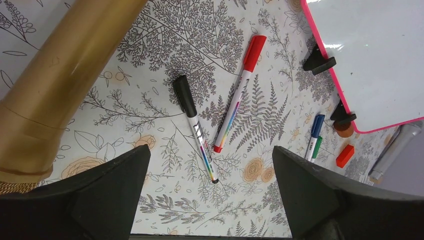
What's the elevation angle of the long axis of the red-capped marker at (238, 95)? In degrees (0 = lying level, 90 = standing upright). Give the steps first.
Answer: Ends: upper (260, 34); lower (217, 152)
Axis, lower to upper (right, down, forward): (0.33, -0.93, -0.13)
Up: (0.55, 0.31, -0.78)
Result: 0 degrees
